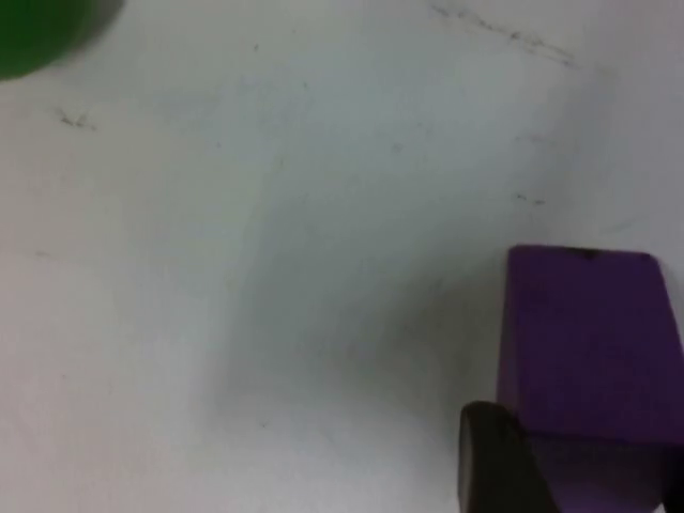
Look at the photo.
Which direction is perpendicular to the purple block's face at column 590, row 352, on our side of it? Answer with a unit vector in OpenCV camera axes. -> [-0.06, -0.67, -0.74]
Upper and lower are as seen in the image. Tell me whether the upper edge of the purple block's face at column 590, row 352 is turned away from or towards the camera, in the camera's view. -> away
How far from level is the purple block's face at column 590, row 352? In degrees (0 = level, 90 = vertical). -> 40°
